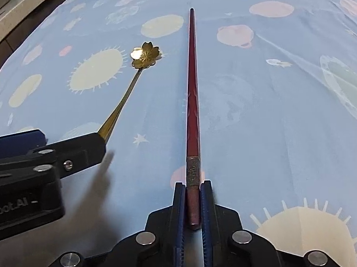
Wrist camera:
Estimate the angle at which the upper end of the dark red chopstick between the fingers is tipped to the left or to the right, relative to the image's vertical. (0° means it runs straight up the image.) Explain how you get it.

Ends: upper (192, 8); lower (193, 230)
Result: 0 deg

